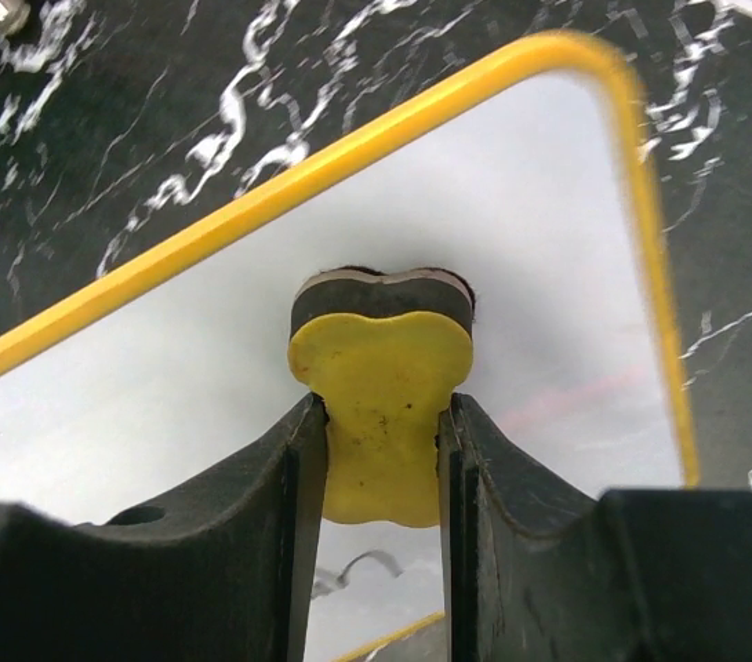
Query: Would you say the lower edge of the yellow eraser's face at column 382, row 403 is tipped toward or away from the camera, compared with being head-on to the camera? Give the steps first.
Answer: Normal (right, down, forward): [-0.05, 0.52, -0.85]
Result: away
